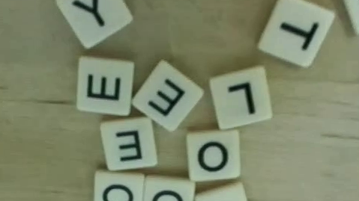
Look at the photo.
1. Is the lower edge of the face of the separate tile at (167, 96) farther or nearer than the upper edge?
farther
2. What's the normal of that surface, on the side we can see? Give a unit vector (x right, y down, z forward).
x=0.02, y=0.26, z=-0.96
